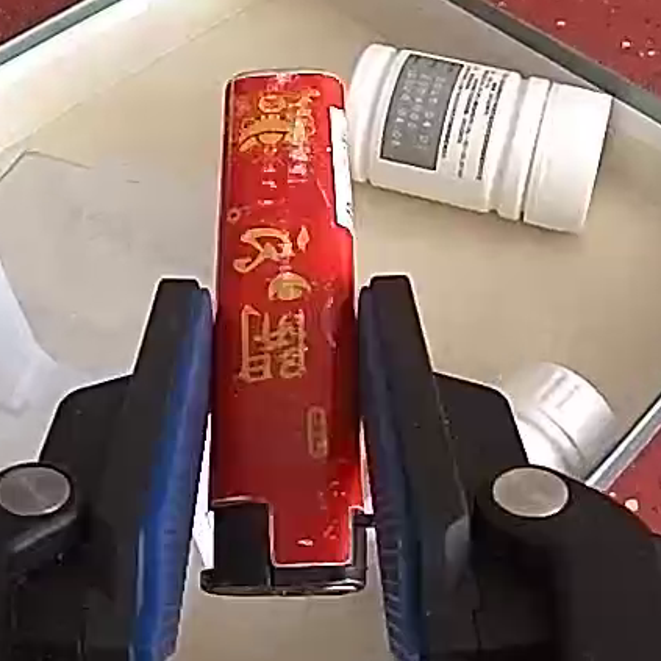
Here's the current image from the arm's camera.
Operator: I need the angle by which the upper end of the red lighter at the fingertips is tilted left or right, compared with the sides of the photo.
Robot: left by 1 degree
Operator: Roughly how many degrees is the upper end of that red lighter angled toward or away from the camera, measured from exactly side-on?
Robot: away by 28 degrees
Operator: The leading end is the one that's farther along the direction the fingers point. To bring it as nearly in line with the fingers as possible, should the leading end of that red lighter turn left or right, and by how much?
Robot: turn it right by 1 degree
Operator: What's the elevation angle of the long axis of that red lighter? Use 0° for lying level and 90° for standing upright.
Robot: 6 degrees
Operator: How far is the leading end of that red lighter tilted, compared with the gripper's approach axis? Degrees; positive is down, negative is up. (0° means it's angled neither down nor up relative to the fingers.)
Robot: -33
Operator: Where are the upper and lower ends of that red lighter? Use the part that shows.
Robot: (278, 74) and (290, 594)
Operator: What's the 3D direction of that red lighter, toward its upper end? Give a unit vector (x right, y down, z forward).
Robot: x=-0.05, y=-0.90, z=0.43
